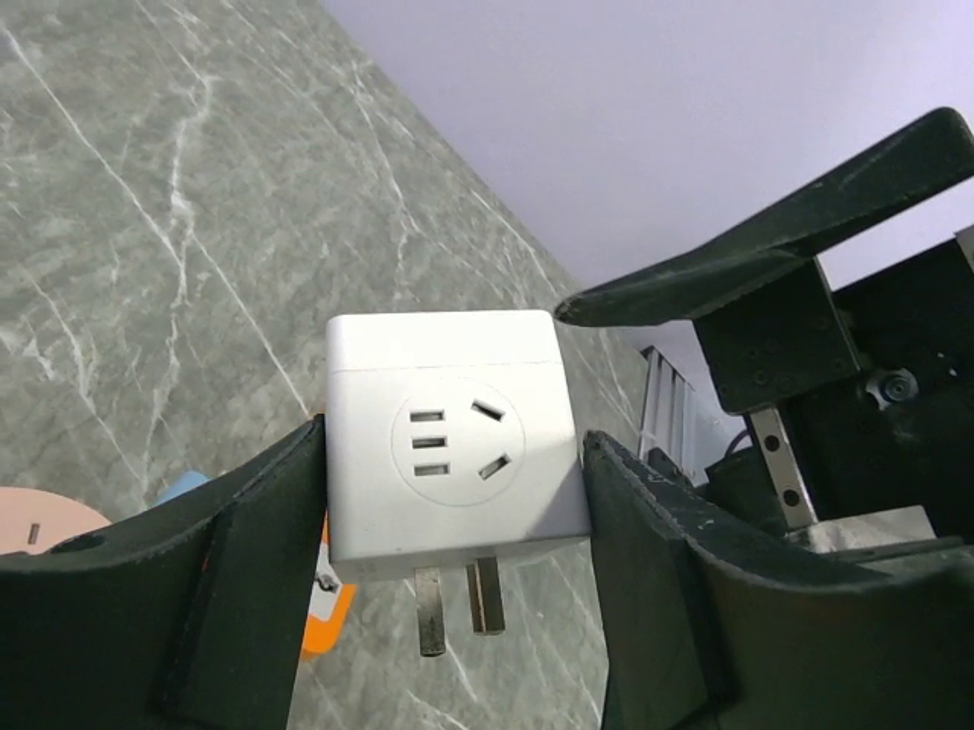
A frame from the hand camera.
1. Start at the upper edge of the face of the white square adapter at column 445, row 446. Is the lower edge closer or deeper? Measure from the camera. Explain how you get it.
Normal (right, down, forward): [0.22, -0.41, -0.89]
Result: closer
